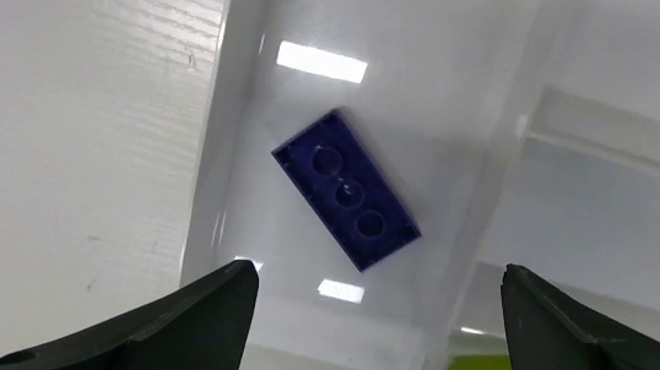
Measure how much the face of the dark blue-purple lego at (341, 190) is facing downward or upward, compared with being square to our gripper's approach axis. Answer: 31° up.
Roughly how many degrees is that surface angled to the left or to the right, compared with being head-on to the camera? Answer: 4° left.
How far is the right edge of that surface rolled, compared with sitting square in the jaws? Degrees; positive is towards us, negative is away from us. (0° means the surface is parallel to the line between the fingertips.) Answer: -2
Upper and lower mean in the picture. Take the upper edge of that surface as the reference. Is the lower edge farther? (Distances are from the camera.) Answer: Yes.
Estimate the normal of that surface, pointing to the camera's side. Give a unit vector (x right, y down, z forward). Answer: [-0.09, 0.26, -0.96]
